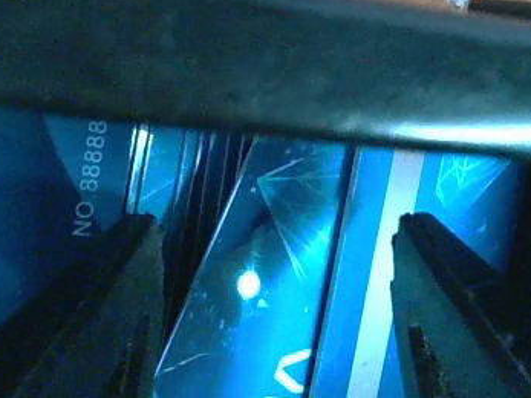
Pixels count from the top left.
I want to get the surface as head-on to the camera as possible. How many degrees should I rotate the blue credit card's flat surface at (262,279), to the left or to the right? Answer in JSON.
{"turn": "left", "degrees": 18}
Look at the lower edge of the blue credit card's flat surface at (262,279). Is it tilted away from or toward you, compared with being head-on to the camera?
Away
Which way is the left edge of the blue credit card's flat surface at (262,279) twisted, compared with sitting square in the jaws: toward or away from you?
Toward
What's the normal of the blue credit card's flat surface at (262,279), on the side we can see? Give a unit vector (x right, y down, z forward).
(0.29, 0.33, -0.90)
